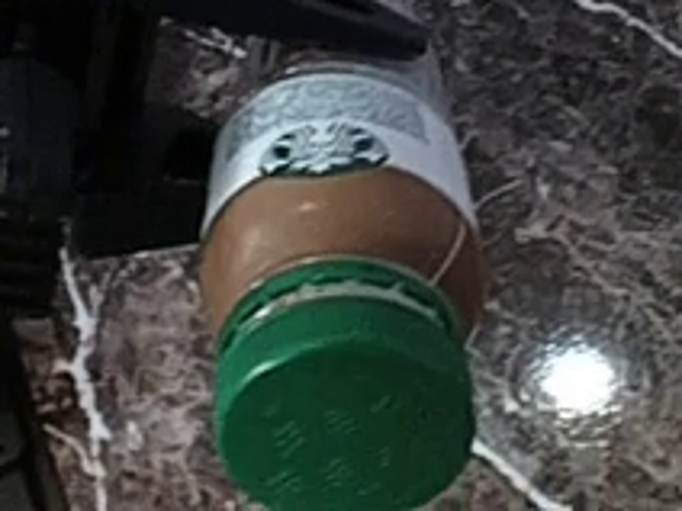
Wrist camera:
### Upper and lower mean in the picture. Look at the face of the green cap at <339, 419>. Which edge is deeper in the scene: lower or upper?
the lower edge

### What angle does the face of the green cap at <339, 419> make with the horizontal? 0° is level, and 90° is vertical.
63 degrees

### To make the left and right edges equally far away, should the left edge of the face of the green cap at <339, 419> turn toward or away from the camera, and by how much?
turn it 1 degree away from the camera

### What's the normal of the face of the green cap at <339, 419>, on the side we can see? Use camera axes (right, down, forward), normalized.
(0.01, 0.53, -0.85)

